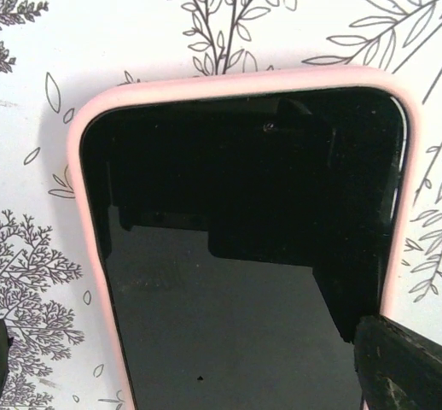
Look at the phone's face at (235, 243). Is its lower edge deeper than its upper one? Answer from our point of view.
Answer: Yes
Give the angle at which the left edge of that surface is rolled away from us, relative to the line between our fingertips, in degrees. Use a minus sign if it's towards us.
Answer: 6
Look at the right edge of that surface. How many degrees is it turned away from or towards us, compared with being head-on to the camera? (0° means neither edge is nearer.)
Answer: 2 degrees away from us
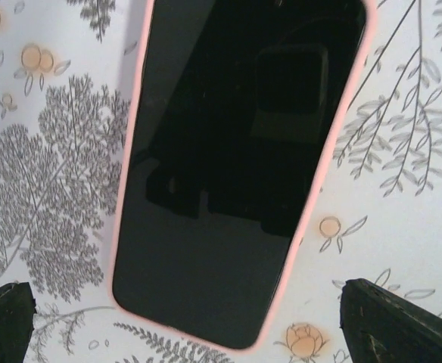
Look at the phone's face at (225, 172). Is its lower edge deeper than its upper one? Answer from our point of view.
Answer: Yes
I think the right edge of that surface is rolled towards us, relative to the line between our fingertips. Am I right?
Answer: Yes
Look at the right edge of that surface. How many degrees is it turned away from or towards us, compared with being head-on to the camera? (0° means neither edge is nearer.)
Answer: 8 degrees towards us
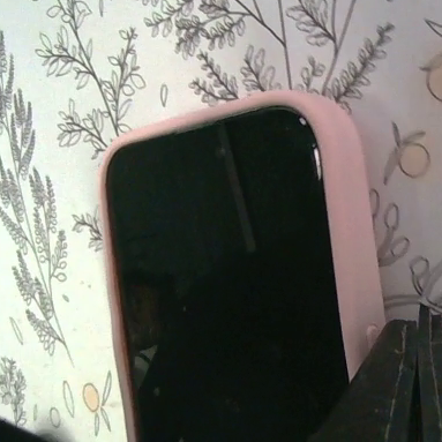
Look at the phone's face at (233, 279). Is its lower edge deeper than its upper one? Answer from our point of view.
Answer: Yes
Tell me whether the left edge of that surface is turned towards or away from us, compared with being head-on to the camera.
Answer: Away from us
